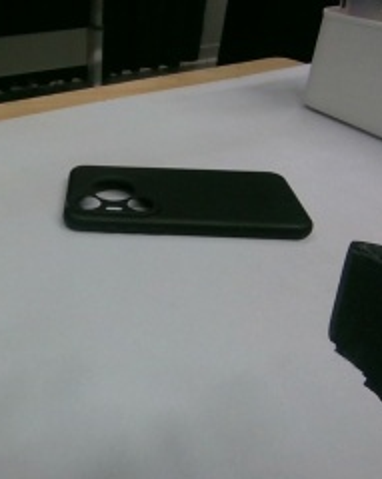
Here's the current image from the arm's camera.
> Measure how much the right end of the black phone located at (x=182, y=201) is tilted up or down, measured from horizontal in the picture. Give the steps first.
Ends: right (x=313, y=204); left (x=65, y=199)
Result: 1 degree down
